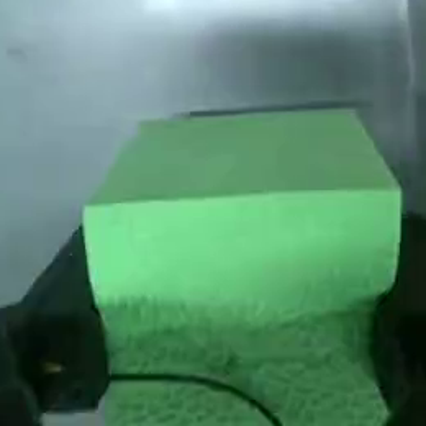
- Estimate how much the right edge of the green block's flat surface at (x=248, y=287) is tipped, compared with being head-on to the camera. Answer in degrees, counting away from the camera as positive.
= -1
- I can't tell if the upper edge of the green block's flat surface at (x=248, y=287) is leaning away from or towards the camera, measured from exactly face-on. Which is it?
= towards
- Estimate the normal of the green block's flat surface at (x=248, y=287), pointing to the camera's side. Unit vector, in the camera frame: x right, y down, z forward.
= [-0.07, 0.36, -0.93]
